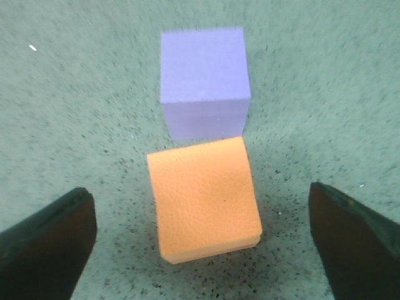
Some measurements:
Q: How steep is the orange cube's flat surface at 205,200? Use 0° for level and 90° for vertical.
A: 0°.
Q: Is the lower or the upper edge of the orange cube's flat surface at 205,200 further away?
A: Upper.
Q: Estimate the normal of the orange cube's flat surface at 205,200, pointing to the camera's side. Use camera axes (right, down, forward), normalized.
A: x=-0.05, y=-0.37, z=-0.93
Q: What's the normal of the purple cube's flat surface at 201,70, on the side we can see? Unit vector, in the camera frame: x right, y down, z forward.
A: x=-0.05, y=-0.37, z=-0.93
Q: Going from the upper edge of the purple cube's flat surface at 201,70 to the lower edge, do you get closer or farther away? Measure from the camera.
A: Closer.
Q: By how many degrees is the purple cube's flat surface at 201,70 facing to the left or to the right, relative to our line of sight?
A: 3° left.
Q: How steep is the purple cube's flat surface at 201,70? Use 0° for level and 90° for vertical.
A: 1°.
